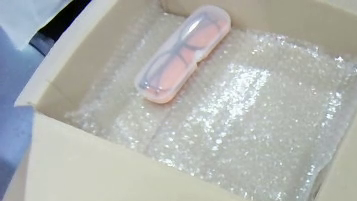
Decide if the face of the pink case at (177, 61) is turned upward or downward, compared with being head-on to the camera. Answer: upward
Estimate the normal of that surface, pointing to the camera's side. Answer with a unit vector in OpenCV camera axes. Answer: (-0.11, -0.42, -0.90)
